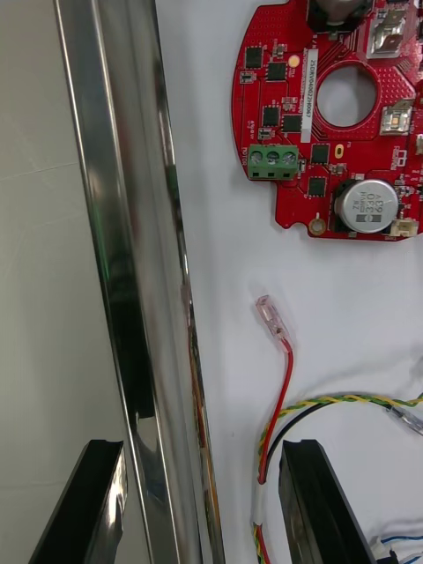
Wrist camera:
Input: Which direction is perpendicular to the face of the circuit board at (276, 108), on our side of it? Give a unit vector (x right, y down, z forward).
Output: [-0.16, 0.24, -0.96]
